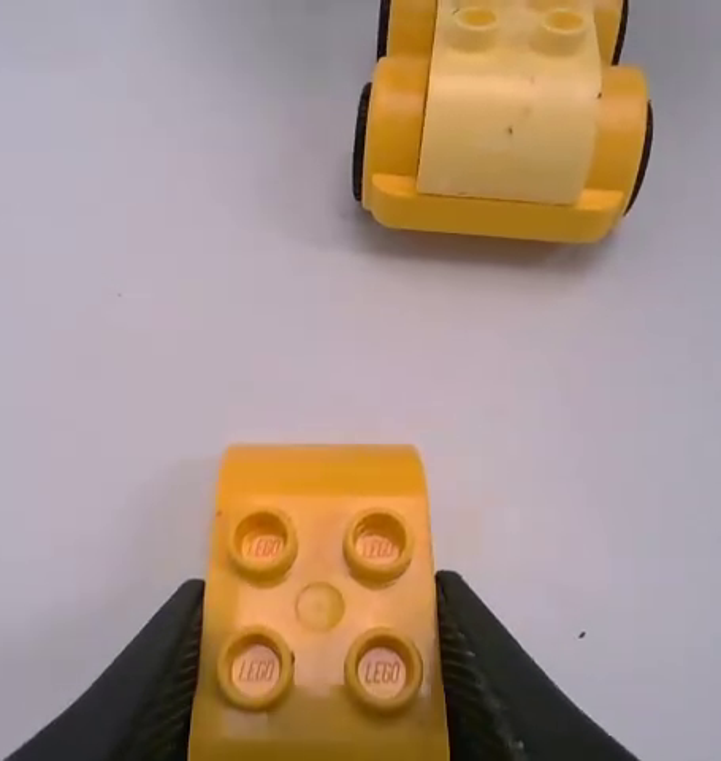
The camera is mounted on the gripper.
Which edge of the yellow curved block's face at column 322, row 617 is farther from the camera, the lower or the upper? The upper edge.
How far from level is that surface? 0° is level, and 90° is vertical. 3 deg.
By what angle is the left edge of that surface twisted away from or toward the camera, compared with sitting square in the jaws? Away from the camera by 1 deg.
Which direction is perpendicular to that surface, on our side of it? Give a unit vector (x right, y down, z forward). (0.04, -0.51, -0.86)
